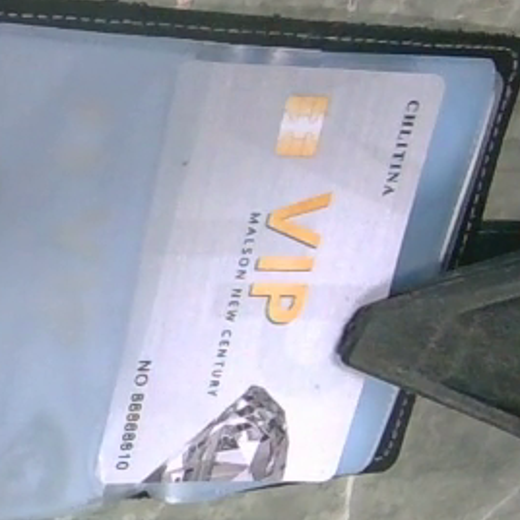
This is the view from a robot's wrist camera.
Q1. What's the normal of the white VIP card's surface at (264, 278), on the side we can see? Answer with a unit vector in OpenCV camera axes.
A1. x=0.71, y=0.27, z=-0.66

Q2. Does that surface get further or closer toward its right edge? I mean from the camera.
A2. Further

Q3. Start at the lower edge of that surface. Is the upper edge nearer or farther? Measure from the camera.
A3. Nearer

